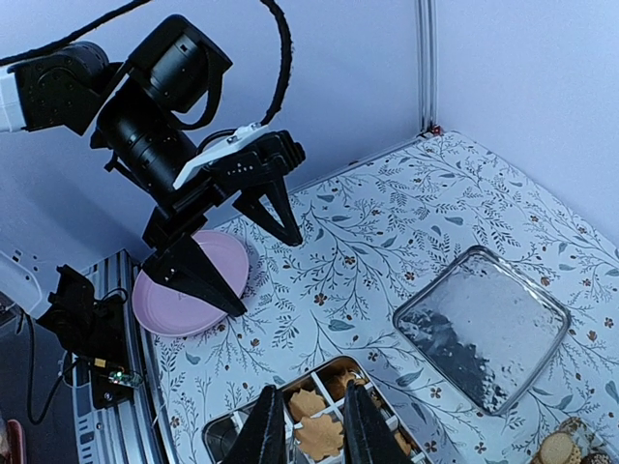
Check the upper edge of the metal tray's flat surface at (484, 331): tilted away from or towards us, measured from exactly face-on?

Away.

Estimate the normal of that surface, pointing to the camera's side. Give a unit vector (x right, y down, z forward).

x=-0.18, y=-0.69, z=-0.70

